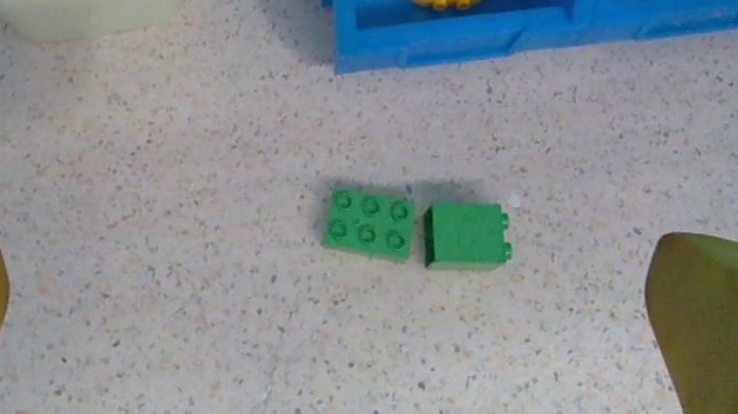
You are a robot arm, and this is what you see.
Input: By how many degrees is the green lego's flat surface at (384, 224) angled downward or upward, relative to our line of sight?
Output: 8° up
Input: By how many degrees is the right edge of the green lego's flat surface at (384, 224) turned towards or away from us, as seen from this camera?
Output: 6° away
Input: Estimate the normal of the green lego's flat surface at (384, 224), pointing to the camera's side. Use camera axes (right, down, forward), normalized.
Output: [0.08, -0.16, -0.98]
